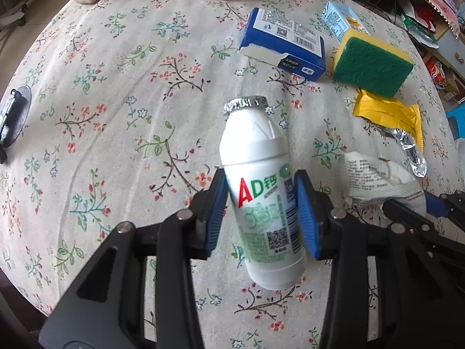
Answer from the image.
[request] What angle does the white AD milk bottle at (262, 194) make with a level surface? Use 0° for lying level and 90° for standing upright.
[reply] 16°.
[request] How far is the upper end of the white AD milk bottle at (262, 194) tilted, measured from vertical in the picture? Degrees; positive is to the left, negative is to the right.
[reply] 11
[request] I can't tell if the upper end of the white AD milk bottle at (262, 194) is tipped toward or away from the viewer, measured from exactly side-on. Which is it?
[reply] Toward the viewer.
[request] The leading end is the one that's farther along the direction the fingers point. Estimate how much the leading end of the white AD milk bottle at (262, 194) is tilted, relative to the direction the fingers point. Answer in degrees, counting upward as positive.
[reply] 67
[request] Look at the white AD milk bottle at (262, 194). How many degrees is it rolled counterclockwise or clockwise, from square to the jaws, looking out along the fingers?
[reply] 12° counterclockwise.
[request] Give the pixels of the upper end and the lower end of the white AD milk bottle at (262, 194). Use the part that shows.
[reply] (243, 97) and (282, 289)
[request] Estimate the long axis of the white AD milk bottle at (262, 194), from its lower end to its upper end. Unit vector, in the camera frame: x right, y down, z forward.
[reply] (-0.19, -0.98, -0.09)
